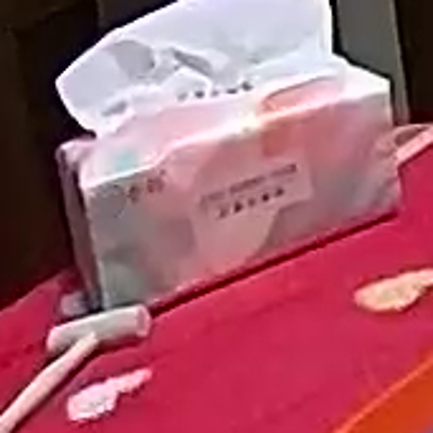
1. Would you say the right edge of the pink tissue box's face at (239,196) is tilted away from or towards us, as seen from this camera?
away
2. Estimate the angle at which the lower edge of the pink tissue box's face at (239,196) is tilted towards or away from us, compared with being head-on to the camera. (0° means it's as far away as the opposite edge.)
13° away
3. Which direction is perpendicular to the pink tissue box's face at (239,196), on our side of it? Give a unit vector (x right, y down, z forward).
[0.24, 0.23, -0.94]
